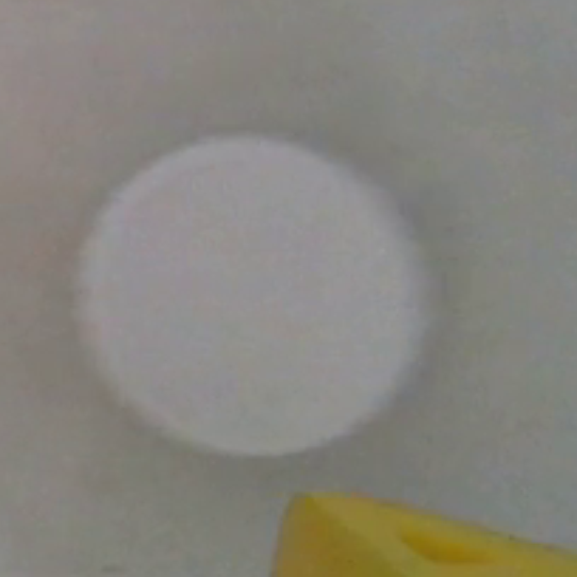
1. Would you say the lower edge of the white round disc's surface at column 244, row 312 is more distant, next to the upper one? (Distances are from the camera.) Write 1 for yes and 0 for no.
1
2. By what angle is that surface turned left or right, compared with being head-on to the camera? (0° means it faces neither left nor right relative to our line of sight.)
0°
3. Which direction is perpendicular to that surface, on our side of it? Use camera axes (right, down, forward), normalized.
(0.03, 0.19, -0.98)
